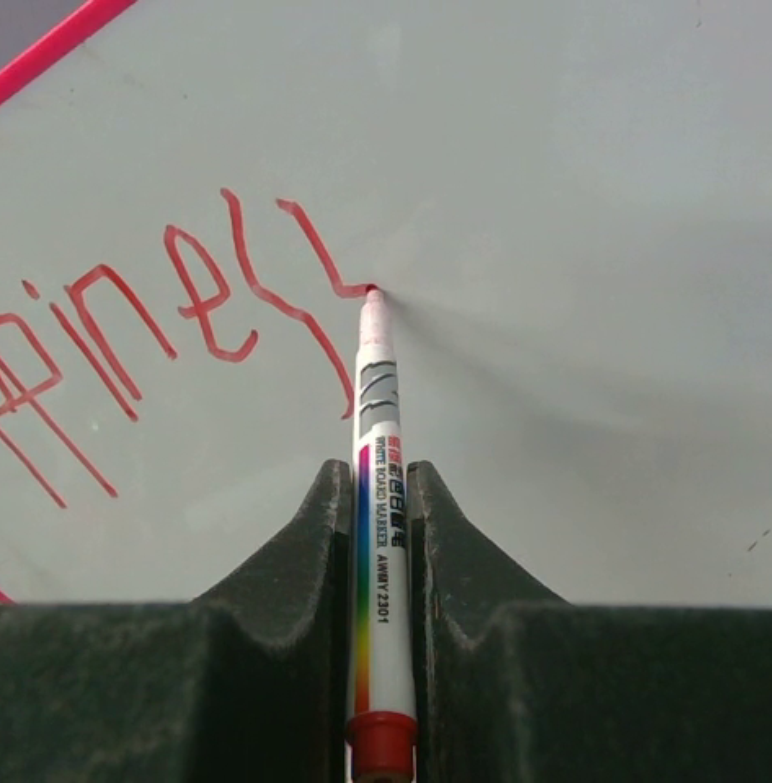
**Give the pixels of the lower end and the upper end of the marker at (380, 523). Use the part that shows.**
(383, 782) and (378, 289)

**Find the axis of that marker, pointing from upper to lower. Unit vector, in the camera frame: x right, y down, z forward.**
[0.01, 0.54, -0.84]

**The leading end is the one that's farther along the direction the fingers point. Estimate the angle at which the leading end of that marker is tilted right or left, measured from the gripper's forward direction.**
Left by 1 deg

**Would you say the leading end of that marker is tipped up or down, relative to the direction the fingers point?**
Down

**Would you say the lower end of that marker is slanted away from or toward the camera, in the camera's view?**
Toward

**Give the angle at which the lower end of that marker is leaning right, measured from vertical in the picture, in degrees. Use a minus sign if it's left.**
1

